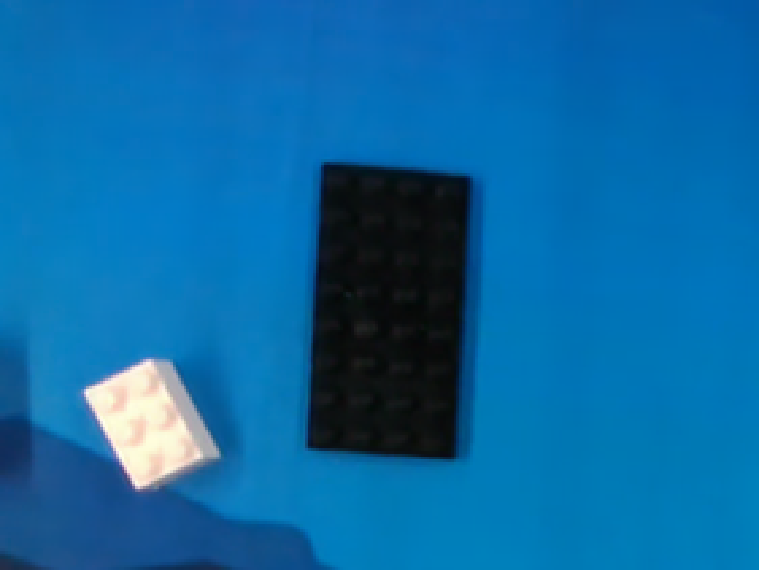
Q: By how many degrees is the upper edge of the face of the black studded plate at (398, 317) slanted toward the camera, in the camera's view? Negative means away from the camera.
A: -5
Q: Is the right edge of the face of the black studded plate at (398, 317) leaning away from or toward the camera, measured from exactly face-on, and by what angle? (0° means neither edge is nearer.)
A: 16 degrees toward the camera
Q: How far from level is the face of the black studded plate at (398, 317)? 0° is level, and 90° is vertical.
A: 0 degrees
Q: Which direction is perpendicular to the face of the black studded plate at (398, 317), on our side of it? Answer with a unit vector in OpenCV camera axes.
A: x=-0.29, y=-0.11, z=-0.95
